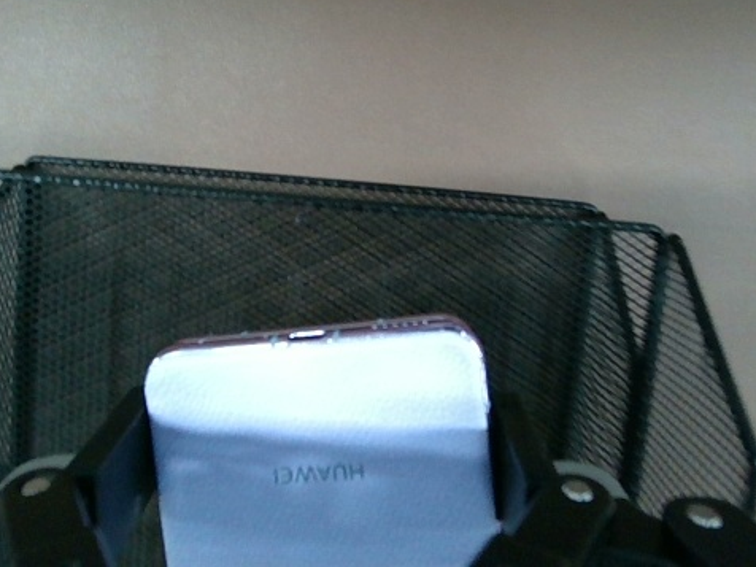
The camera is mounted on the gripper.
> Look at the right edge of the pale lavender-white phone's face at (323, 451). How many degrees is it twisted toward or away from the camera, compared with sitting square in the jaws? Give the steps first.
Normal (right, down, forward): [0.00, 0.17, -0.99]
Line between the fingertips: [1.00, -0.02, 0.01]
Result: 1 deg toward the camera
